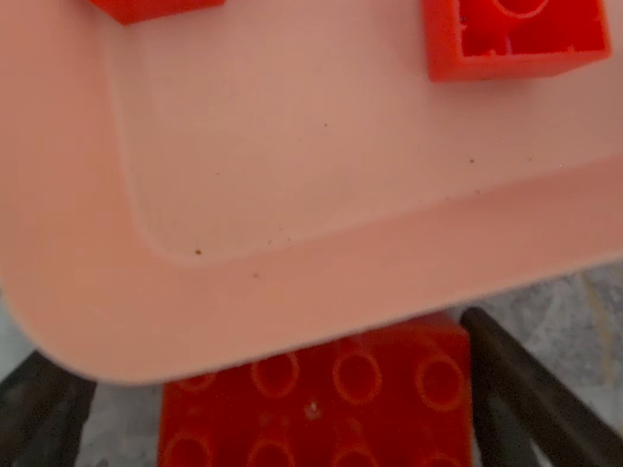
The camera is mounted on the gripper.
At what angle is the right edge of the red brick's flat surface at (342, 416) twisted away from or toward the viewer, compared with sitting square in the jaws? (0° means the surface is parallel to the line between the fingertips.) 4° toward the viewer.
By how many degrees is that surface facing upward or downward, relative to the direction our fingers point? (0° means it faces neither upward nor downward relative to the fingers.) 41° upward.
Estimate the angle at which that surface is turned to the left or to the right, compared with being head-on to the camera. 5° to the right.
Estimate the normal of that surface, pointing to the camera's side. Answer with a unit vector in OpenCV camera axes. [0.03, 0.06, -1.00]
